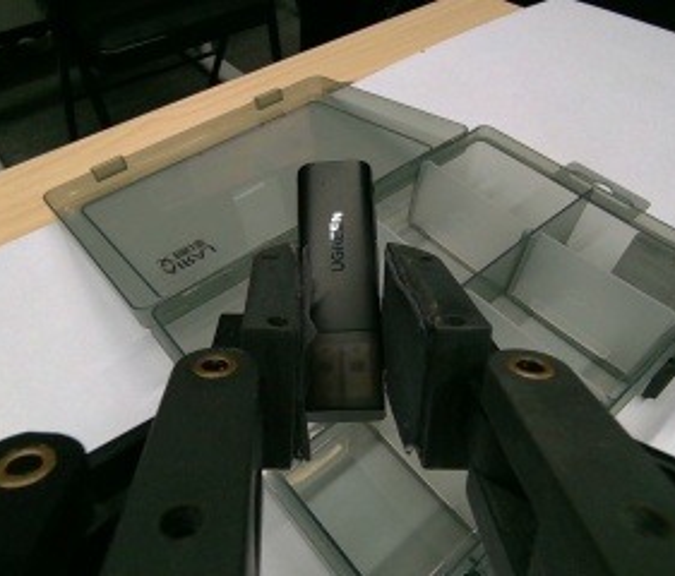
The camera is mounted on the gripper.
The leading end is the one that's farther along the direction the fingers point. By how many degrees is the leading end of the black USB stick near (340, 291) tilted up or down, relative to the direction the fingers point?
52 degrees up

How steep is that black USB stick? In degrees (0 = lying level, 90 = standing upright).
19 degrees

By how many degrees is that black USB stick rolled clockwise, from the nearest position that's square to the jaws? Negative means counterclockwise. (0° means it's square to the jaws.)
-4

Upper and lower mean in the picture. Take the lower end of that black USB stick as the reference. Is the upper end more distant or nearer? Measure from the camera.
more distant

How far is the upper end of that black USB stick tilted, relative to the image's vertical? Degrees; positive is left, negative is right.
5

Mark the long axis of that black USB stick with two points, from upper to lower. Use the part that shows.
(330, 162) and (351, 419)

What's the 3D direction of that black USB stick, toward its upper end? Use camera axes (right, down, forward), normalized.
(-0.07, -0.93, 0.35)

